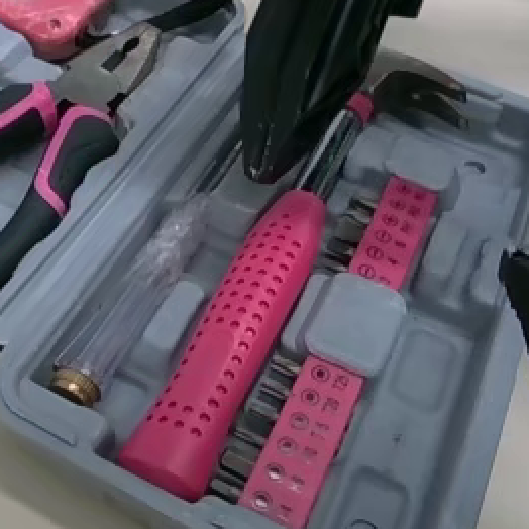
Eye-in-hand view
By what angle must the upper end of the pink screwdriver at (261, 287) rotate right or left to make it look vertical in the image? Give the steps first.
Ends: upper (362, 92); lower (156, 486)
Result: turn it left by 28°
